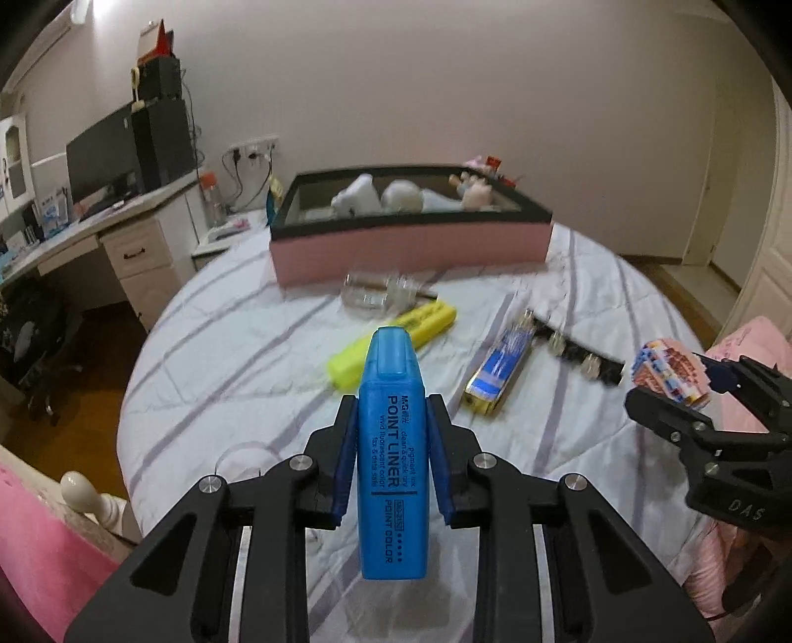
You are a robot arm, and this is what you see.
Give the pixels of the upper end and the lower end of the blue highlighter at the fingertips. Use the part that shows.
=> (390, 326) and (395, 580)
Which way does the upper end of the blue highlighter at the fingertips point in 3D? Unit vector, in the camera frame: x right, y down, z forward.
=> (-0.03, -0.81, 0.58)
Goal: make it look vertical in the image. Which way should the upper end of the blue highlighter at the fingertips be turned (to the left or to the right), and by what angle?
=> turn it right by 1 degree
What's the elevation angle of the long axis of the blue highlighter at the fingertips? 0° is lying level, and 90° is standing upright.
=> 16 degrees
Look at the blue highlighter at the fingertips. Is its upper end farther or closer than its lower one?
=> farther
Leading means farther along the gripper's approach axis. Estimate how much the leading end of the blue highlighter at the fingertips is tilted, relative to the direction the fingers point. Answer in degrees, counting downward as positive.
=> -40
